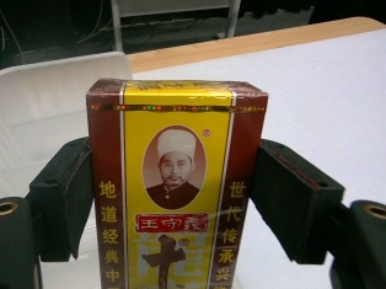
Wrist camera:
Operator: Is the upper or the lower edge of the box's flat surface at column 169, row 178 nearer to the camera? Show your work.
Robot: Normal (right, down, forward): (0.18, 0.34, -0.92)
Result: upper
